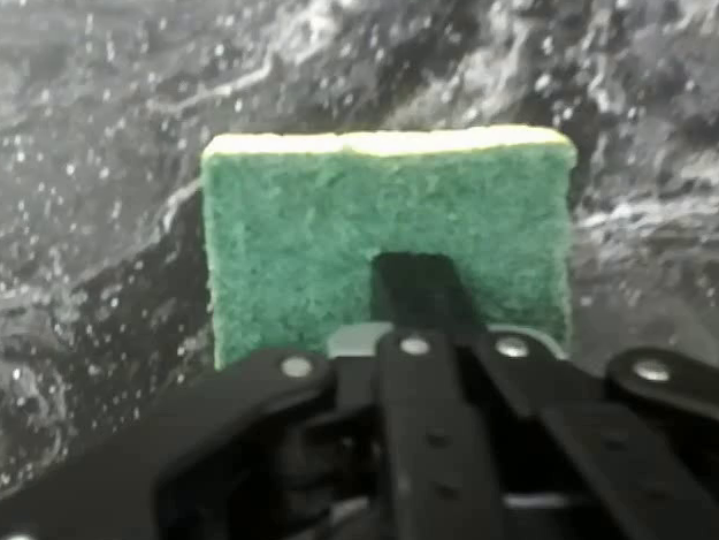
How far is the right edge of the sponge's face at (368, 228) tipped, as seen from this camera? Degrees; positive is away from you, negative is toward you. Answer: -1
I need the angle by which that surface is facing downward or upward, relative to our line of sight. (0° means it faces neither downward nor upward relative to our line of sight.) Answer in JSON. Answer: {"direction": "down", "degrees": 22}
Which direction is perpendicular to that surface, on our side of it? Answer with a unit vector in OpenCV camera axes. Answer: (-0.03, 0.41, -0.91)
